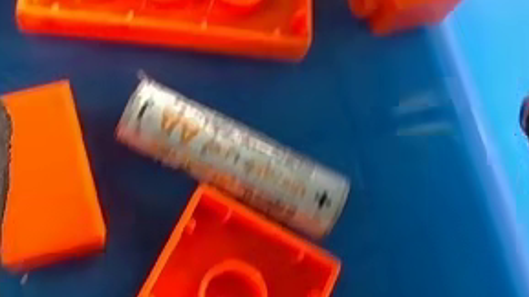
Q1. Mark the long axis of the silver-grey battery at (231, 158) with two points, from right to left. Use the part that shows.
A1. (339, 215) and (126, 103)

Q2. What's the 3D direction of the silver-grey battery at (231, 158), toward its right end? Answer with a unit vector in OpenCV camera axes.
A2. (0.89, 0.46, 0.07)

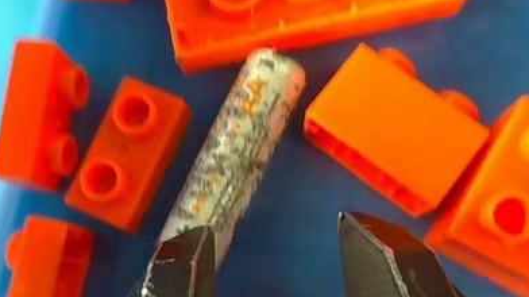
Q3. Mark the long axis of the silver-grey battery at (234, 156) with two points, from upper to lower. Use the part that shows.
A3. (285, 56) and (186, 253)

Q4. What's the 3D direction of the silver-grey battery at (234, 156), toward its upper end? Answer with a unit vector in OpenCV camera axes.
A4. (0.45, -0.89, 0.08)

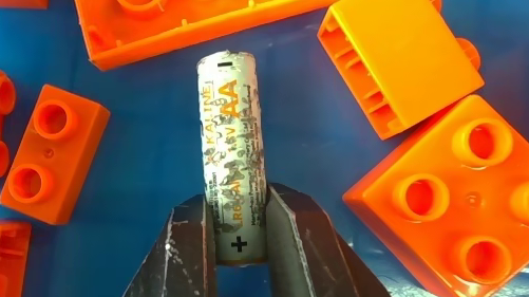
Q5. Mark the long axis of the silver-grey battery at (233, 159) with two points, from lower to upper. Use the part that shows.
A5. (241, 265) and (225, 51)

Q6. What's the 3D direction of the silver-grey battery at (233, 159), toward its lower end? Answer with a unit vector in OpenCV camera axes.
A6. (0.08, 0.98, -0.20)

